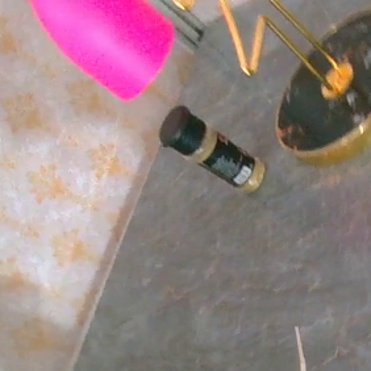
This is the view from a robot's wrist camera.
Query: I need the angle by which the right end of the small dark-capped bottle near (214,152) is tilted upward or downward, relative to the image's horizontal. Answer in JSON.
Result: {"direction": "down", "degrees": 33}
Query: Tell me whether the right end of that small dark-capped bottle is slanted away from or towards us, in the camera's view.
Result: away
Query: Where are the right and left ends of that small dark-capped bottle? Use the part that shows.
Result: (260,183) and (164,120)
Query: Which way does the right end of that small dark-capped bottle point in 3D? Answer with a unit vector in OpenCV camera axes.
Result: x=0.79, y=0.44, z=0.43
